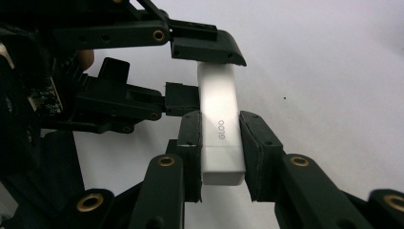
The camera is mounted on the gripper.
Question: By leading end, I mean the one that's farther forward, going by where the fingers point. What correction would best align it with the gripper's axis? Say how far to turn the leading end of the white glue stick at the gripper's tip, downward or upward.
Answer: Turn it down by 43 deg

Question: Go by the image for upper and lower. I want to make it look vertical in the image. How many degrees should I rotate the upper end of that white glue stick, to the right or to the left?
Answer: Turn it right by 4 deg

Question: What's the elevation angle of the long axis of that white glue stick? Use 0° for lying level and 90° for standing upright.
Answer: 0 deg

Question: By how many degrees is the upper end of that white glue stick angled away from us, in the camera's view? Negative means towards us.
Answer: 29

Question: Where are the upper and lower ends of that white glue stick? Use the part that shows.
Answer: 215,61 and 224,185

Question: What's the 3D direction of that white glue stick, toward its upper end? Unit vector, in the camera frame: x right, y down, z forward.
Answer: x=-0.02, y=-0.87, z=0.48

